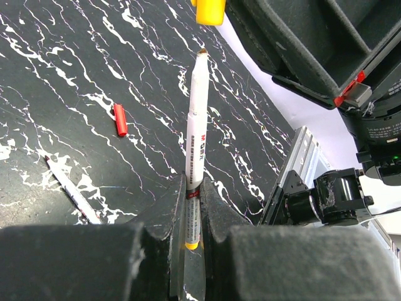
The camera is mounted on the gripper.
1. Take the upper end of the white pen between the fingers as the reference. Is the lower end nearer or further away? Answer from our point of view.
Further away.
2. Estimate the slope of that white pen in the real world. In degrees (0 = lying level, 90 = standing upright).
43 deg.
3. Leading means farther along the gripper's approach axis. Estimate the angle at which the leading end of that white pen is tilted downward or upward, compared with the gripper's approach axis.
Up by 69 deg.
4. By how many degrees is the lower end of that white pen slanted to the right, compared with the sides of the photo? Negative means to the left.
-3
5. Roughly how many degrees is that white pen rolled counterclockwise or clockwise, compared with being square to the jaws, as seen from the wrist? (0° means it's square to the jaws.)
CW by 3 deg.
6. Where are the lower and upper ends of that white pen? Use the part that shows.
(x=190, y=249) and (x=201, y=48)
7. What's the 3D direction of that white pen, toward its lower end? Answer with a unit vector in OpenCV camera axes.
[-0.05, 0.88, 0.47]
